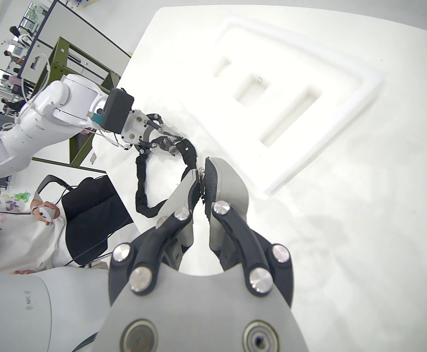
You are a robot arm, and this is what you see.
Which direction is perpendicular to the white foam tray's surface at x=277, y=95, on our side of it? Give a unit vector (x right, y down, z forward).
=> [-0.49, -0.15, -0.86]
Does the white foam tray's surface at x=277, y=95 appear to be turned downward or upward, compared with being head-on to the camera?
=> up
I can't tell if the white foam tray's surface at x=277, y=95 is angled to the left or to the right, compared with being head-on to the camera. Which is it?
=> left
